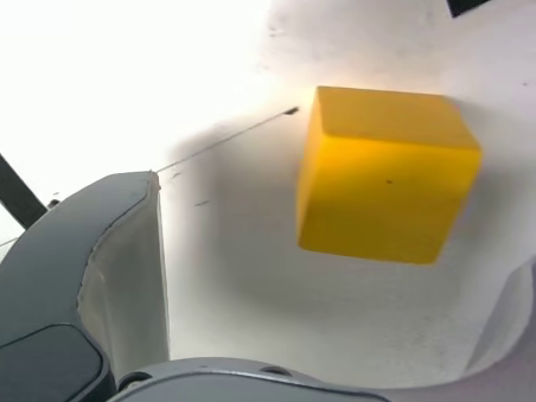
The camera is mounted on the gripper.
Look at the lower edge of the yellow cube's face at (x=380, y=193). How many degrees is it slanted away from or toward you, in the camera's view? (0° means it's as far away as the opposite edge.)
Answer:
away from me by 30°
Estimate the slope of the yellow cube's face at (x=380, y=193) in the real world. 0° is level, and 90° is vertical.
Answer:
3°
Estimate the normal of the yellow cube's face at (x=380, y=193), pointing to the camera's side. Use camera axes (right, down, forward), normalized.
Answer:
[-0.10, 0.52, -0.85]
